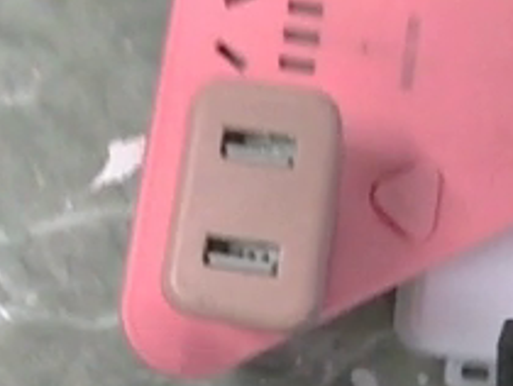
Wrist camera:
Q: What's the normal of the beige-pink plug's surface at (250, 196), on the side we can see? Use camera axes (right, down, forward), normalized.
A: [0.00, -0.13, -0.99]
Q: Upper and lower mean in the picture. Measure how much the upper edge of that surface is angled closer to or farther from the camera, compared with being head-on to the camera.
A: 7° farther
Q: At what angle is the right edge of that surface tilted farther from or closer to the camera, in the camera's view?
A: 1° closer
